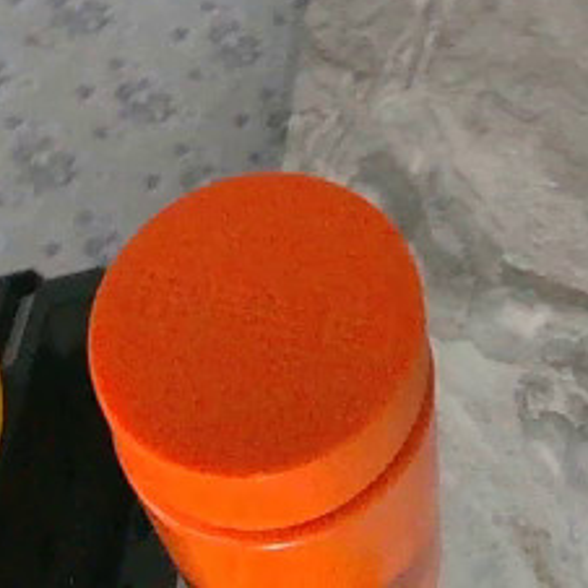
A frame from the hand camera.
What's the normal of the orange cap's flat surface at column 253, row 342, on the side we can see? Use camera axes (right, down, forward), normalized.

x=-0.09, y=-0.44, z=-0.89

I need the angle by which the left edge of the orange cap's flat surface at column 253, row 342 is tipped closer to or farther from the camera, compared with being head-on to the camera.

8 degrees farther

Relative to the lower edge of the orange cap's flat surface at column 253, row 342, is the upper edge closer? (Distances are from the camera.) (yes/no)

no

